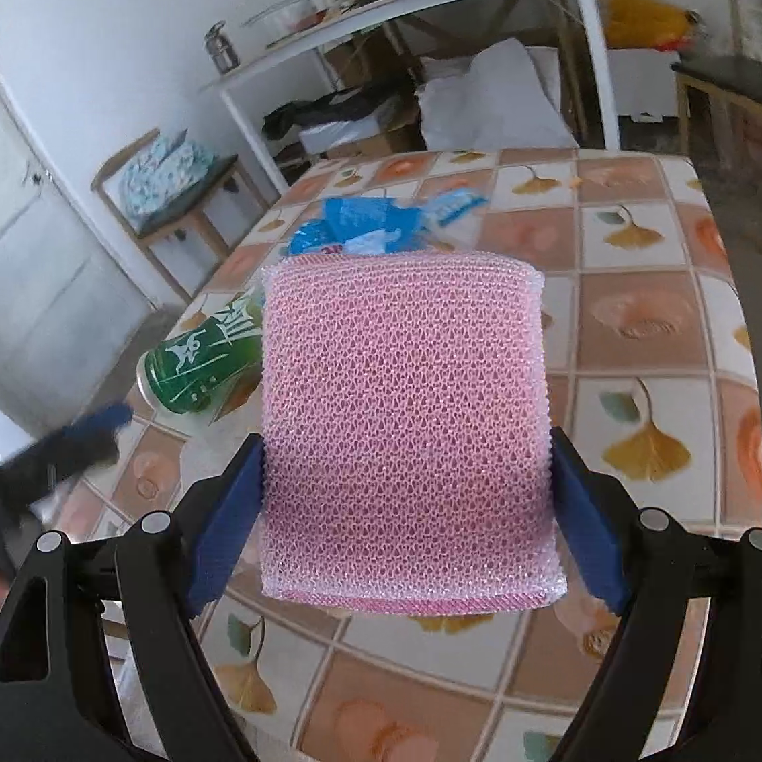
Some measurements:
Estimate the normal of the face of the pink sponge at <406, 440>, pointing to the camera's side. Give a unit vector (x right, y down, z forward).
x=-0.16, y=-0.15, z=-0.98
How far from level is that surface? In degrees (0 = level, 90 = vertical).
32 degrees
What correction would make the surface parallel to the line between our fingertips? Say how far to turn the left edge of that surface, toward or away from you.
turn it 6 degrees toward me
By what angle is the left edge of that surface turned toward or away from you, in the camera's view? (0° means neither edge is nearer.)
6 degrees away
